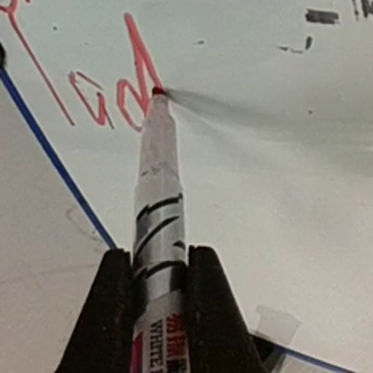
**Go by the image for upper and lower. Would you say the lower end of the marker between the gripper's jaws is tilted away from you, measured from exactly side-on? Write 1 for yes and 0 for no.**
0

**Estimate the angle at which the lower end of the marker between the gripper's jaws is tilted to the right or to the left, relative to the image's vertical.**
0 degrees

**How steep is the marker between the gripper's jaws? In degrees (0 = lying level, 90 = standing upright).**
24 degrees

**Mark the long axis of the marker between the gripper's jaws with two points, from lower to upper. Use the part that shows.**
[159, 372] and [158, 88]

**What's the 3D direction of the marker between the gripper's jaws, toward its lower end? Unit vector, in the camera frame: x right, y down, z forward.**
(0.04, 0.69, -0.72)

